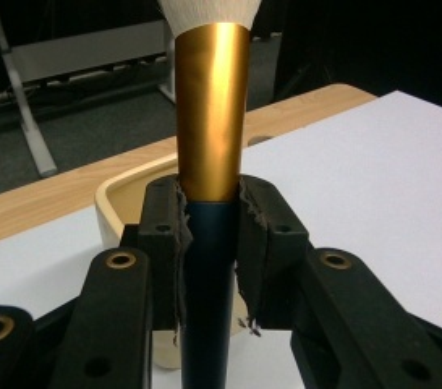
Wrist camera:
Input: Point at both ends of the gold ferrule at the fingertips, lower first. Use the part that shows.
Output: column 208, row 200 and column 214, row 23
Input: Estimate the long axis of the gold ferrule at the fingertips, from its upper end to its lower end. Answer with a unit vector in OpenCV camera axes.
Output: x=-0.04, y=0.96, z=0.26
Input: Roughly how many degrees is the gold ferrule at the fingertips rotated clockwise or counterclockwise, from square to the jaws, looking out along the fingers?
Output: 0°.
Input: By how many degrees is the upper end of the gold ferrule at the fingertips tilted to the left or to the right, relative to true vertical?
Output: 1° left.
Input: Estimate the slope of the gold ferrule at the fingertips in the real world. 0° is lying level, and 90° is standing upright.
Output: 64°.
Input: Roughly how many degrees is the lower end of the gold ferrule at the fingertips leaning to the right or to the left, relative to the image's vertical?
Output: 2° left.
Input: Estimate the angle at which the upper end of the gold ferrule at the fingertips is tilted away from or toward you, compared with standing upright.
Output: 26° away.
